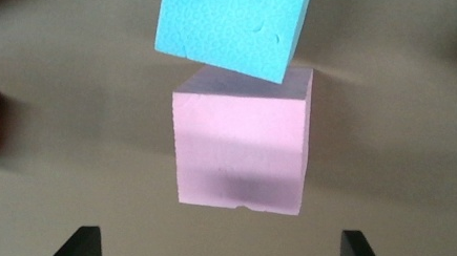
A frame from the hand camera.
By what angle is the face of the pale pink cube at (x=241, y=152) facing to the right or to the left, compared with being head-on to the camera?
13° left

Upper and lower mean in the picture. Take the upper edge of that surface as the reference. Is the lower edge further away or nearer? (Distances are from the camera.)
further away

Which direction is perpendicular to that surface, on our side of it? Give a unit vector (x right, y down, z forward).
(-0.23, 0.38, -0.90)

